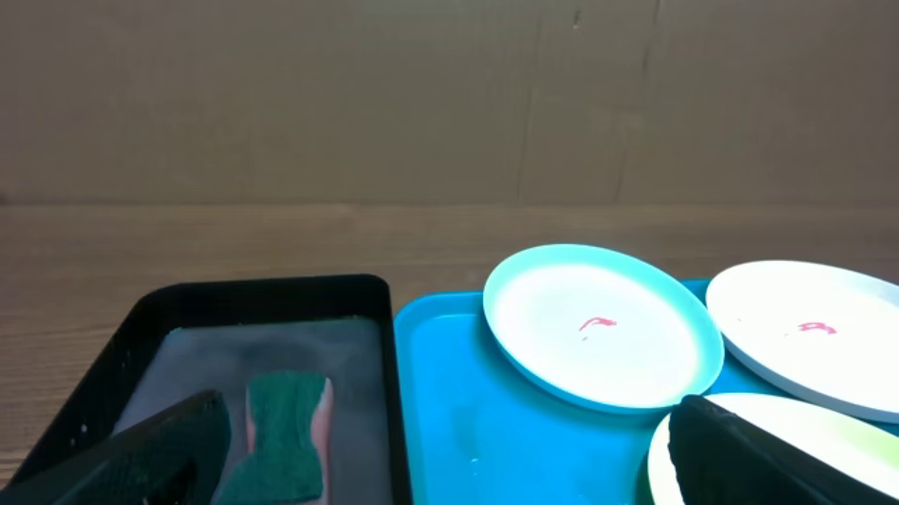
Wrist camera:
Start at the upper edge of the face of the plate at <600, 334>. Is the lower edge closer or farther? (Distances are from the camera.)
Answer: Closer
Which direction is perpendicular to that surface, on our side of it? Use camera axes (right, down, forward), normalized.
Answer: x=0.04, y=-0.83, z=-0.55
